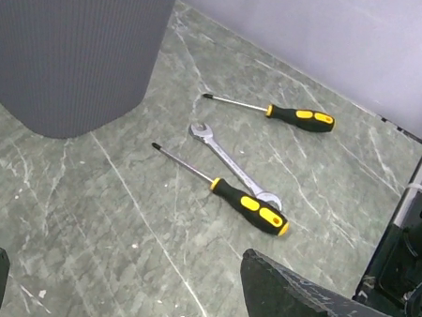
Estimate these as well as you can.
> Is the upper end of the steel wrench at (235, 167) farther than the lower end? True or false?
True
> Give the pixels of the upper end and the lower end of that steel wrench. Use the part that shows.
(192, 123) and (279, 213)
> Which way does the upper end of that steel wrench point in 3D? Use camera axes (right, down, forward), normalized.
(-0.64, -0.68, 0.35)
